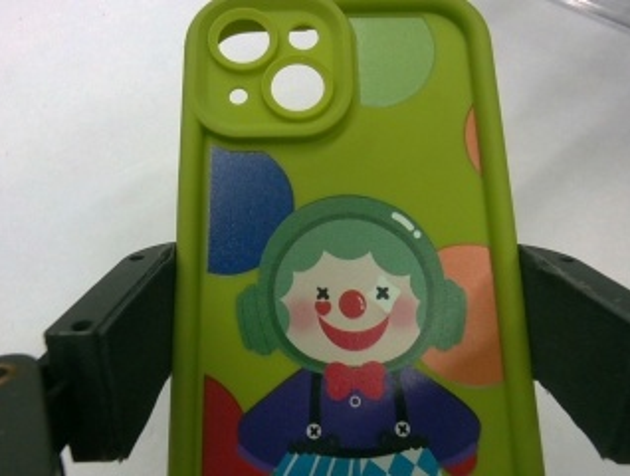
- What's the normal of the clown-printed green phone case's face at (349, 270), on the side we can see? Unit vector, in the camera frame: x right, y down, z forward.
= (0.02, -0.17, -0.99)
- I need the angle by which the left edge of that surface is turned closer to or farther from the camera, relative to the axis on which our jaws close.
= 0°
